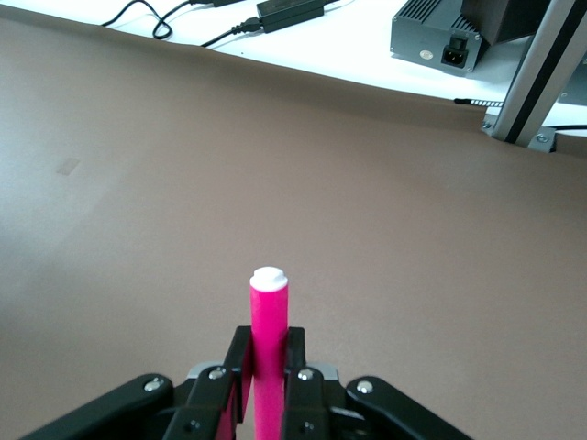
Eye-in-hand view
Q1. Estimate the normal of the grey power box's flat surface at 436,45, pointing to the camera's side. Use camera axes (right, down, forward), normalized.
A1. x=-0.61, y=0.70, z=-0.38

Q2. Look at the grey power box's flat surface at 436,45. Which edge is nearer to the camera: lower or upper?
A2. upper

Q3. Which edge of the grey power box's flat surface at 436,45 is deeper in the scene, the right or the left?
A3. left

